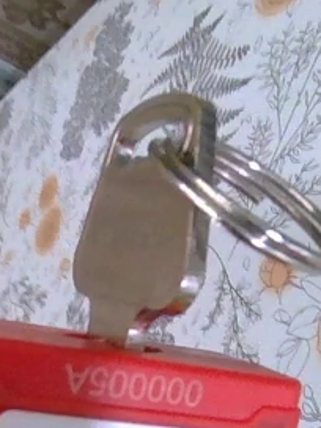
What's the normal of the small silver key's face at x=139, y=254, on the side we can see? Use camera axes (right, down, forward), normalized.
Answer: (-0.68, -0.42, -0.59)
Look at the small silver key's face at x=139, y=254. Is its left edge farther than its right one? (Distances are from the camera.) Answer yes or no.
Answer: yes
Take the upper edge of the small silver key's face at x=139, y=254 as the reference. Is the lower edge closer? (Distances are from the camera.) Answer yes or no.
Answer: yes
